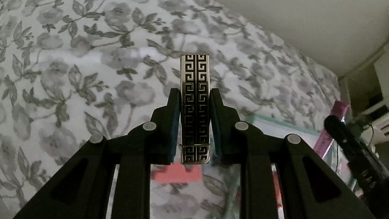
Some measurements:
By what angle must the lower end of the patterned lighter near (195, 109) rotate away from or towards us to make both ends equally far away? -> turn it 7 deg towards us
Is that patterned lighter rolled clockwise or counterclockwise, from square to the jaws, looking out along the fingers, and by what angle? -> 0 deg
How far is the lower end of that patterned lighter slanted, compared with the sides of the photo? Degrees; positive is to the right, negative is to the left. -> 0
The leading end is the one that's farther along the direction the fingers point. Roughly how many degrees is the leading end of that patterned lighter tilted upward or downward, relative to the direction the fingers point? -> 61 deg up
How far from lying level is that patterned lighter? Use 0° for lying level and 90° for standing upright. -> 20 deg
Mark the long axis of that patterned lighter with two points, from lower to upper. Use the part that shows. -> (195, 164) and (195, 54)
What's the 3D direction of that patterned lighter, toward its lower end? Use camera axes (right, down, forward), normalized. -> (0.00, 0.99, 0.11)
